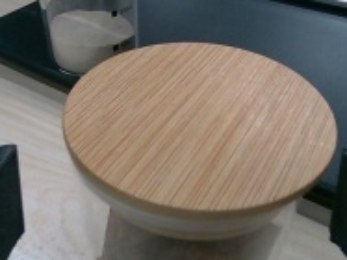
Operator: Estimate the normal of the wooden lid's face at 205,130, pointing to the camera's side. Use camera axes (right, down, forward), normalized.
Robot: x=0.05, y=-0.76, z=-0.65
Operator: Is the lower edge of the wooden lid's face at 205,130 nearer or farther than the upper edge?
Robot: nearer
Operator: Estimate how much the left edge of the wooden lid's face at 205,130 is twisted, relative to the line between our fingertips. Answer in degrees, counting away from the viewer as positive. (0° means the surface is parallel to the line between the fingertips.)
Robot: 1
